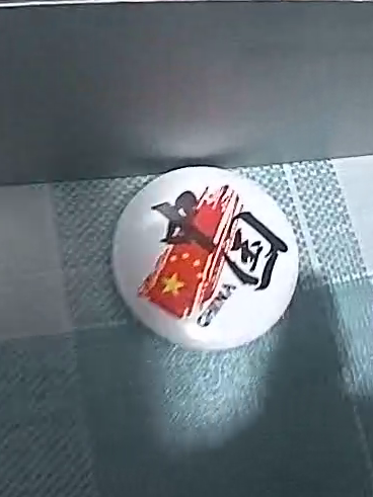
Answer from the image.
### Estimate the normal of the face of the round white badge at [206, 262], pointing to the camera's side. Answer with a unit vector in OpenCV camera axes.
(0.20, -0.25, -0.95)

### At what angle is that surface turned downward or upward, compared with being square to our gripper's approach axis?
42° up.

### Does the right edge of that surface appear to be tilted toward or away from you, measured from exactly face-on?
Away.

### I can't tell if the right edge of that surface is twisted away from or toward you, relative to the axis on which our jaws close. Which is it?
Away.

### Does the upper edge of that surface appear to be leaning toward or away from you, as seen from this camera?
Away.

